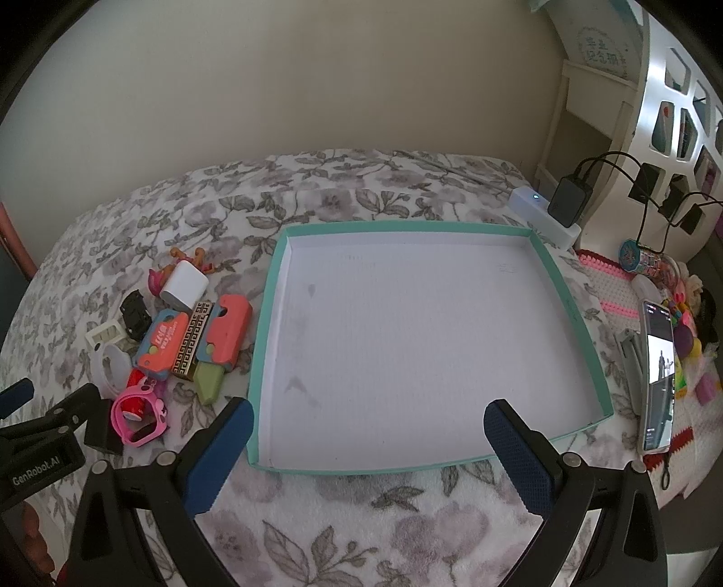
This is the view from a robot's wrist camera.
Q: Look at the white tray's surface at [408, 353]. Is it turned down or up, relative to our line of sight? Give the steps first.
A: Normal (right, down, forward): [-0.02, -0.61, -0.79]
Result: Up.
